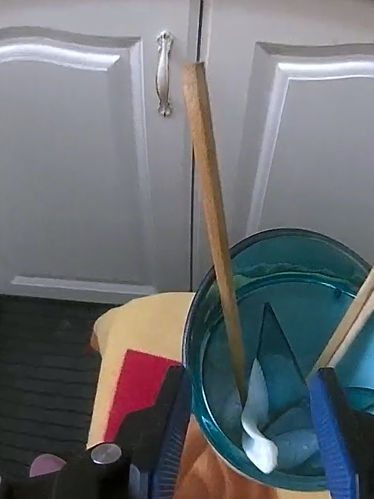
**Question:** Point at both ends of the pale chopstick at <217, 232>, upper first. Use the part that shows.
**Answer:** <192, 63> and <244, 402>

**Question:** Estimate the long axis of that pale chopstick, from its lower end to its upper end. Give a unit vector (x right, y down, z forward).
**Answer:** [-0.18, -0.87, -0.47]

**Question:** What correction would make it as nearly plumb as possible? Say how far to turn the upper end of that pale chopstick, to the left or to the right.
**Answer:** turn it right by 13°

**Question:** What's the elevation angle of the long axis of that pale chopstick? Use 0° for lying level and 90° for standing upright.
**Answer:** 65°

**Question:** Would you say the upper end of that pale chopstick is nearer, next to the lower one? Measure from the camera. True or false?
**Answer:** true

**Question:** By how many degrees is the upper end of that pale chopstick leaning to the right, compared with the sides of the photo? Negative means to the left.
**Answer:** -9

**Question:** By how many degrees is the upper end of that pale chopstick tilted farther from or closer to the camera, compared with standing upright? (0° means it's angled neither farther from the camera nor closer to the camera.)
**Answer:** farther by 22°

